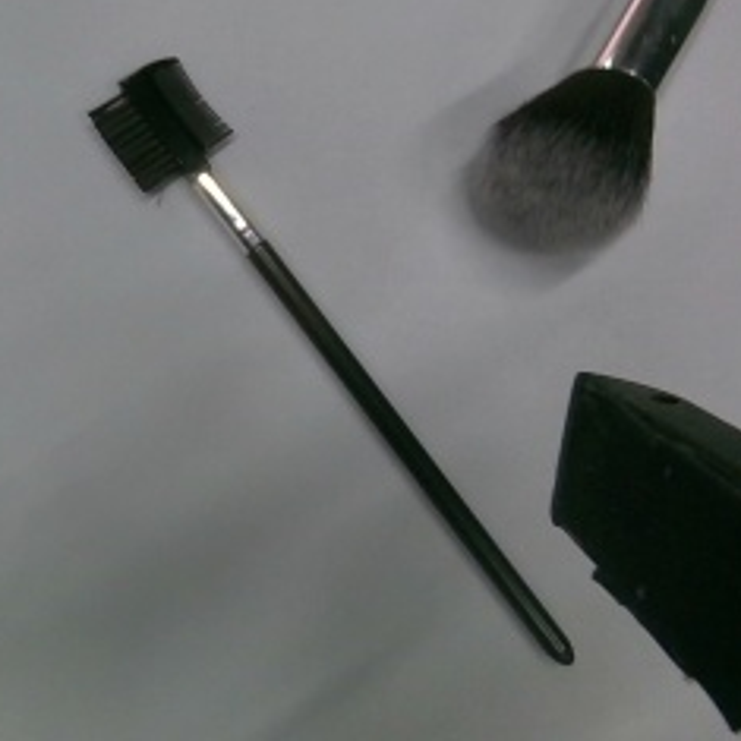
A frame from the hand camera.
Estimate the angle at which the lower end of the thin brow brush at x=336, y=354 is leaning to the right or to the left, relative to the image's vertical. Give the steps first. Ends: lower x=571, y=662; upper x=125, y=79
Result: right by 37°
